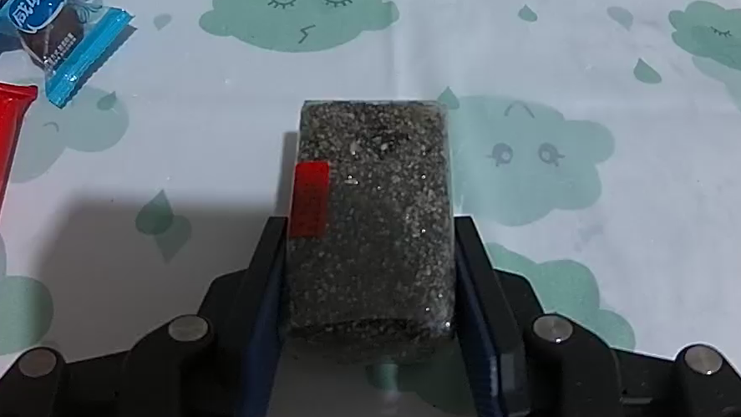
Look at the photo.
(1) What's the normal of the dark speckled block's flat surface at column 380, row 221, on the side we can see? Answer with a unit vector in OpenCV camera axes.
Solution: [-0.05, -0.44, -0.90]
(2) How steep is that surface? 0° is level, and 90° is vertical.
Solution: 3°
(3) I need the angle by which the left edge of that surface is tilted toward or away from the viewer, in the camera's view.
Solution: away by 2°
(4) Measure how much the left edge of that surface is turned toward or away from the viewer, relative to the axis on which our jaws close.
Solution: away by 3°
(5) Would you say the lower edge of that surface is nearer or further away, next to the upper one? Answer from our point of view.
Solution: nearer
